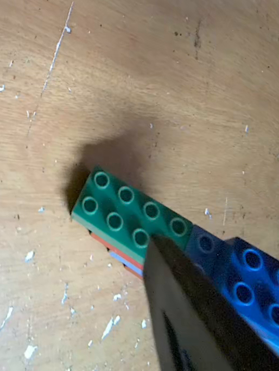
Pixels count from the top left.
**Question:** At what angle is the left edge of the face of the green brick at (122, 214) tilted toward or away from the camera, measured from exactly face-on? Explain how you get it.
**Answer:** Normal (right, down, forward): [-0.01, -0.13, -0.99]
Result: 3 degrees away from the camera

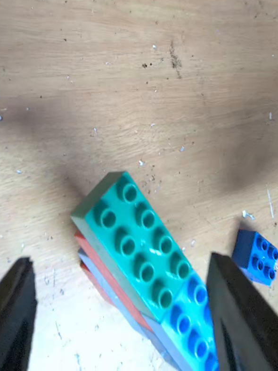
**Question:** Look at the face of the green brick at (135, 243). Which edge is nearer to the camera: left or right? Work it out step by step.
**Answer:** Normal (right, down, forward): [0.46, -0.03, -0.89]
Result: the left edge

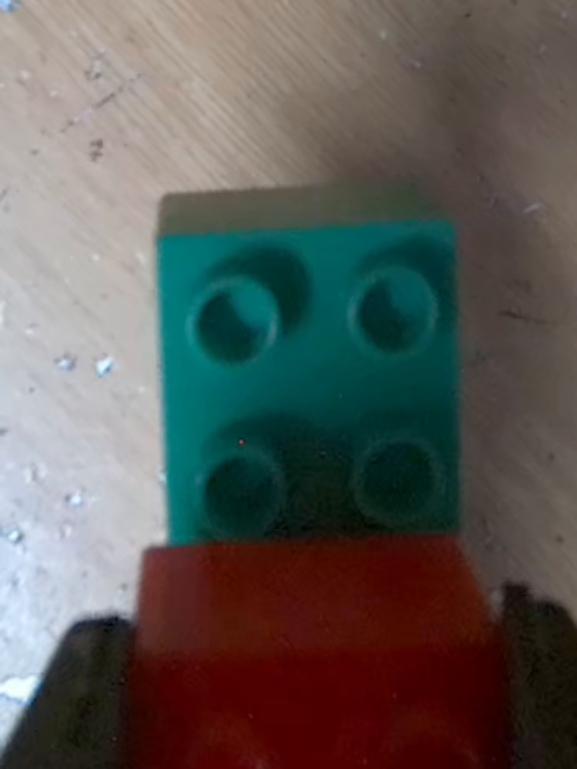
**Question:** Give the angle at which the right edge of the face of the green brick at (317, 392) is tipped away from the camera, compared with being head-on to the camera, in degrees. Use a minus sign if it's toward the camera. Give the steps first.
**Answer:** Normal (right, down, forward): [0.03, 0.21, -0.98]
Result: 3

